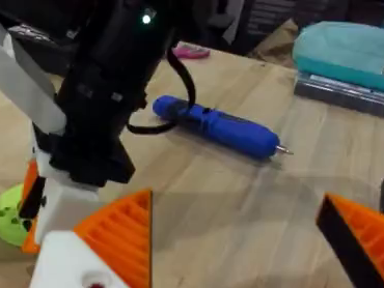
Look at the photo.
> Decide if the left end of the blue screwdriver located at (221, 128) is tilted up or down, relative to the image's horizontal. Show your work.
Ends: left (154, 101); right (290, 156)
Result: Up
